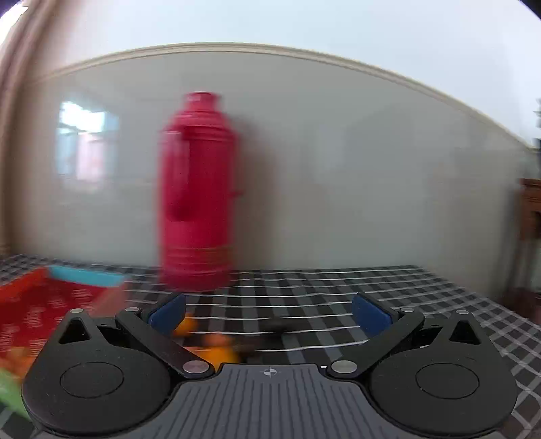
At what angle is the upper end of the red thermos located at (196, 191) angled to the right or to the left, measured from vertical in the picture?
Right by 3 degrees
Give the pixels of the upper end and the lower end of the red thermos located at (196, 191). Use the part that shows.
(205, 91) and (194, 291)
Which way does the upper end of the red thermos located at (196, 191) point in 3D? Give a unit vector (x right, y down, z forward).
x=0.08, y=-0.99, z=-0.14
